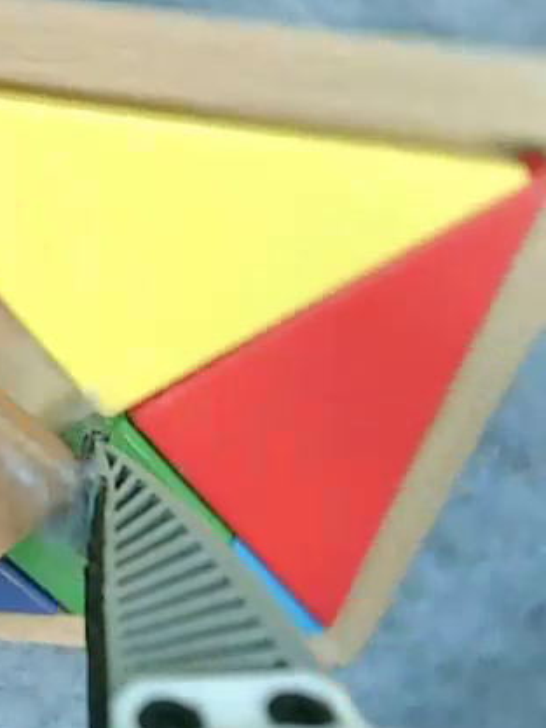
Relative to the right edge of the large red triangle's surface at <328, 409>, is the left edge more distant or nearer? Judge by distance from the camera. Nearer
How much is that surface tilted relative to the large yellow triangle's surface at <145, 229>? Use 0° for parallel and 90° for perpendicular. 2 deg
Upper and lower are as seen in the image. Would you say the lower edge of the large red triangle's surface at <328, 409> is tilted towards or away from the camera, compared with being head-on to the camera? Away
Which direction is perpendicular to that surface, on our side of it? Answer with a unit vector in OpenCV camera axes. x=0.29, y=0.55, z=-0.79
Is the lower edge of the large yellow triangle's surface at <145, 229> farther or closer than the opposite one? Farther
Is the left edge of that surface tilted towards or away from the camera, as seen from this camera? Towards
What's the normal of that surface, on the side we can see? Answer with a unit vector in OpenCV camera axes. x=0.26, y=0.54, z=-0.80
